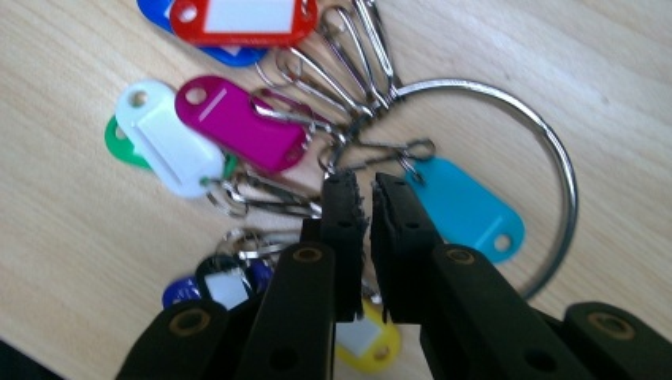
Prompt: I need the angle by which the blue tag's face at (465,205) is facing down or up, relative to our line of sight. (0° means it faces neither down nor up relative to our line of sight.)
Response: 7 deg down.

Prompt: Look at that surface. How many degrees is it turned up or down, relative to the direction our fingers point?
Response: 14 deg up.

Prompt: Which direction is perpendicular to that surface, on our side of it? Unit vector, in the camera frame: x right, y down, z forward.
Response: (-0.09, 0.07, -0.99)

